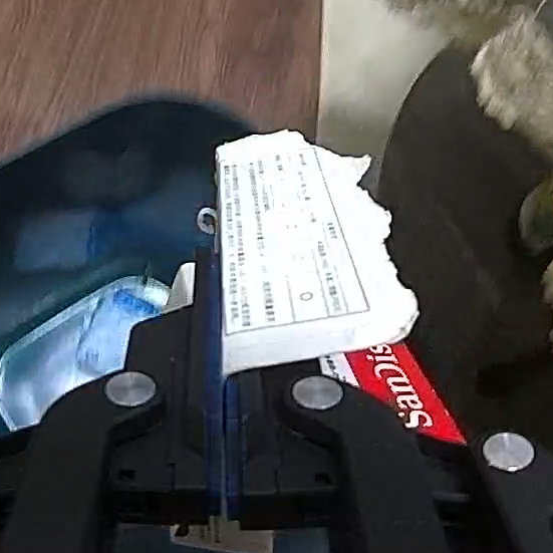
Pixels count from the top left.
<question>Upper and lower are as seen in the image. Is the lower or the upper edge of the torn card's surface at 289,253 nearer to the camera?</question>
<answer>Lower</answer>
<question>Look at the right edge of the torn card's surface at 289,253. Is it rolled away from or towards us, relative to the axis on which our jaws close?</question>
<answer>Towards</answer>
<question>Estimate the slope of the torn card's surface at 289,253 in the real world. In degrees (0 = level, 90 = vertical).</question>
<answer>40°</answer>
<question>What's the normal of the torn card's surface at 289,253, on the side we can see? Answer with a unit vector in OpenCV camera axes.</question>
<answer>[-0.11, -0.74, -0.66]</answer>
